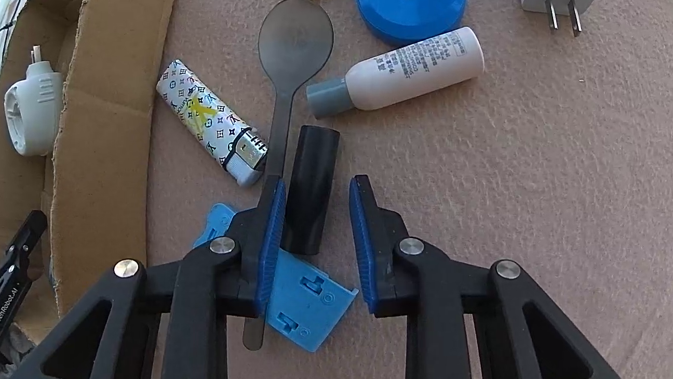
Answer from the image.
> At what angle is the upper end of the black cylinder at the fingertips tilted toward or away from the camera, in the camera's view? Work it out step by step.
Ends: upper (320, 126); lower (298, 255)
Axis, lower to upper (right, down, forward): (0.16, -0.98, -0.11)
Result: 8° toward
